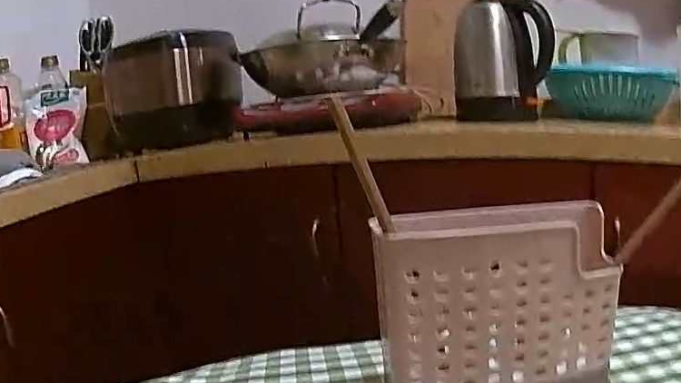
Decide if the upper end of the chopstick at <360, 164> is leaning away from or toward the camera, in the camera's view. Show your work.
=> Ends: upper <330, 95>; lower <390, 234>
Axis, lower to upper (right, down, forward): x=-0.39, y=-0.85, z=-0.37
Result: toward
